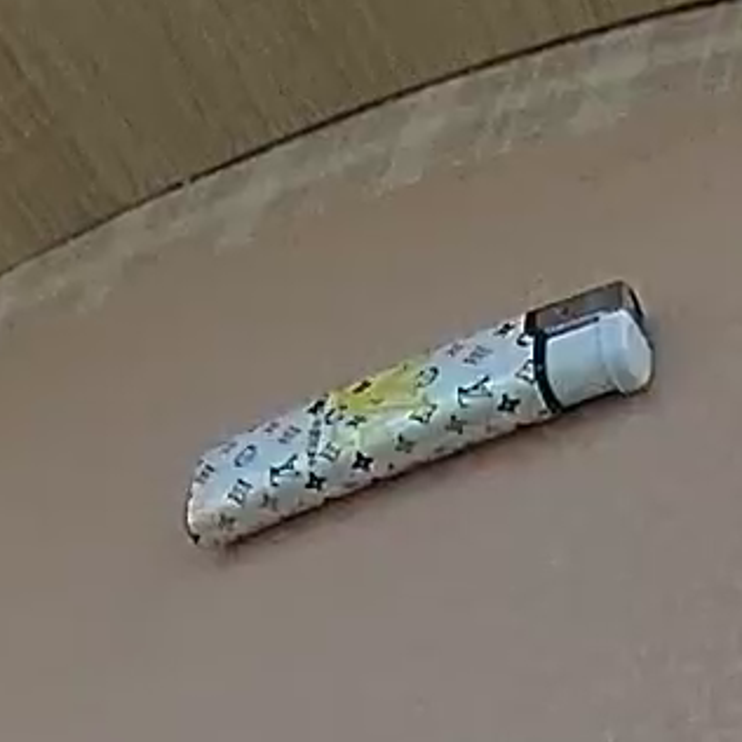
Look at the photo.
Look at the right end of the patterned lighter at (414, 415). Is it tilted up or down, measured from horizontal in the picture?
up
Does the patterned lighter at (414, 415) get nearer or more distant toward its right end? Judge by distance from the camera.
nearer
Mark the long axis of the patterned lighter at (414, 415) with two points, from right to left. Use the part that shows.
(651, 323) and (183, 523)
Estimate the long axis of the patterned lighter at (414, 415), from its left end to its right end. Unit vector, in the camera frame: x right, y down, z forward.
x=0.83, y=-0.39, z=-0.40
